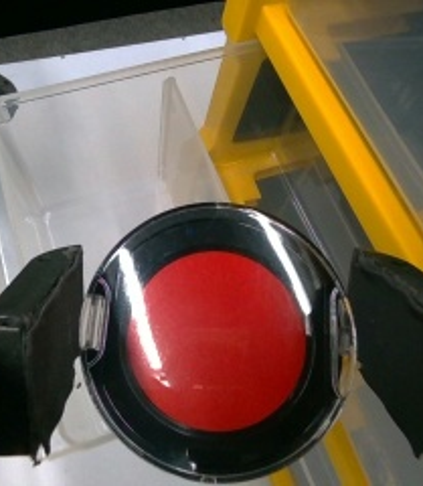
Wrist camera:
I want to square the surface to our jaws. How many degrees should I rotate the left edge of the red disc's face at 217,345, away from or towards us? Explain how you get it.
Normal (right, down, forward): x=0.06, y=-0.26, z=-0.96
Line between the fingertips: x=1.00, y=0.01, z=0.10
Result: turn it 2 degrees towards us
